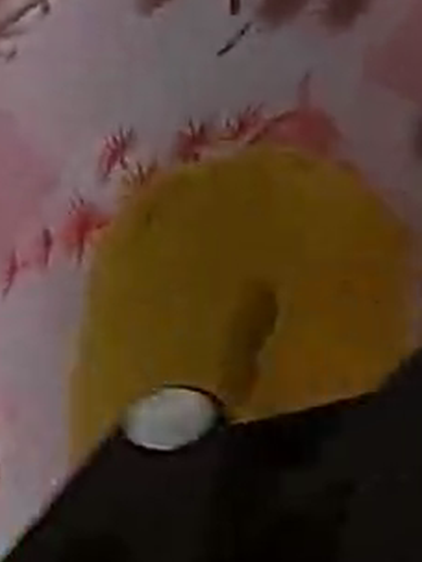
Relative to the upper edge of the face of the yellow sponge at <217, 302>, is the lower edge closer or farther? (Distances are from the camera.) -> Closer.
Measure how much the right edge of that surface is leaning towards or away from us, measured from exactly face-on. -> 42 degrees towards.
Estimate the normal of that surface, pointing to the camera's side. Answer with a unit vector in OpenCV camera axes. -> [-0.62, -0.40, -0.67]
